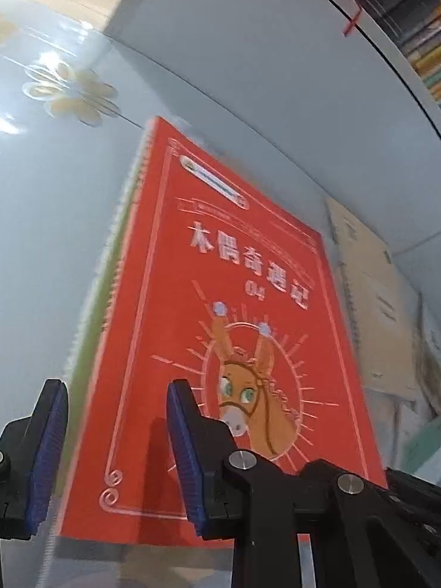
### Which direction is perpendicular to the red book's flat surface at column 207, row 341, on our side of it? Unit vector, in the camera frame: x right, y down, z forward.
[0.64, -0.39, -0.66]

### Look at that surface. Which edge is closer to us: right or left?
The left edge

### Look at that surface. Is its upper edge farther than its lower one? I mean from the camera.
Yep

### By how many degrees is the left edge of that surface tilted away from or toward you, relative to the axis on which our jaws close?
Toward me by 24 degrees

